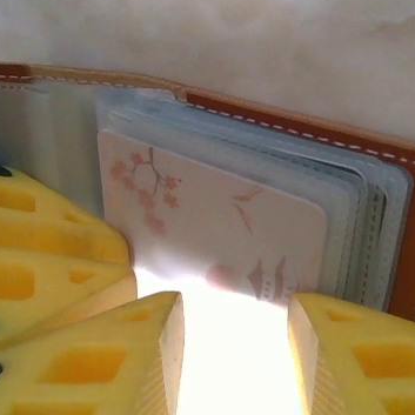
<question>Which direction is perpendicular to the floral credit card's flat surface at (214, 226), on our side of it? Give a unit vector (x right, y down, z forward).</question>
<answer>(-0.55, 0.46, -0.70)</answer>
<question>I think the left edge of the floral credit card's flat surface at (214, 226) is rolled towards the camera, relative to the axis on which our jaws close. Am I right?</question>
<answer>No</answer>
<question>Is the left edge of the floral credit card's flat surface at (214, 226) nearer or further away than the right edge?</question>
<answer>Further away</answer>
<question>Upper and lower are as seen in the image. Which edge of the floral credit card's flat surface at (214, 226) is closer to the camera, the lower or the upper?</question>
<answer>Upper</answer>
